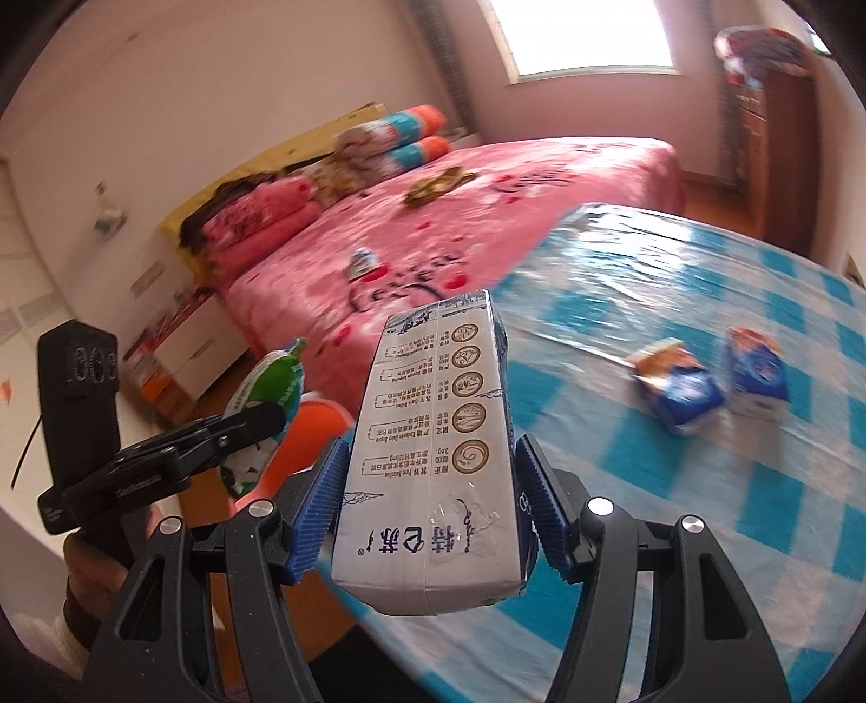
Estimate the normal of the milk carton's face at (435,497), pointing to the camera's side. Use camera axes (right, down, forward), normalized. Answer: x=-0.32, y=-0.67, z=-0.67
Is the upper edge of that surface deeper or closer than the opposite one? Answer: Deeper
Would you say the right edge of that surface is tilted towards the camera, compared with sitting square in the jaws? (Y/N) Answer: Y
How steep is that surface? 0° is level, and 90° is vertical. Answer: 2°
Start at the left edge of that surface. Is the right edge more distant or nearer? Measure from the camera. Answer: Nearer
